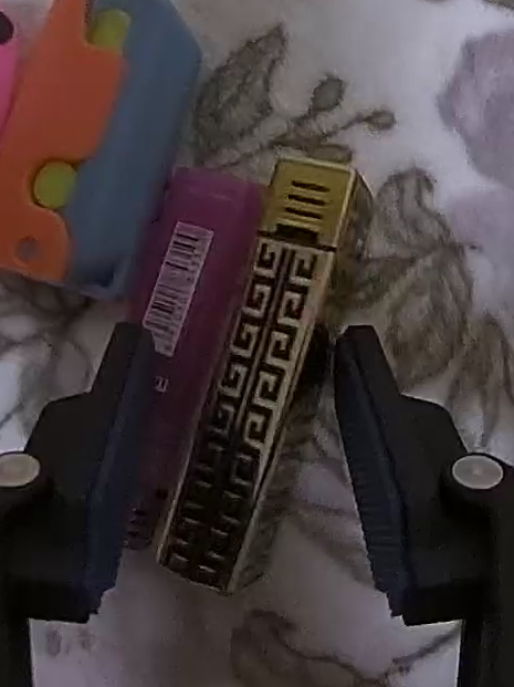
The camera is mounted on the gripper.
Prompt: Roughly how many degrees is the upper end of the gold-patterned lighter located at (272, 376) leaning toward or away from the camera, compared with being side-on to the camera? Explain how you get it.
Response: Ends: upper (335, 162); lower (202, 585)
Axis, lower to upper (right, down, forward): (0.29, -0.96, -0.02)
Result: Toward by 4 degrees.

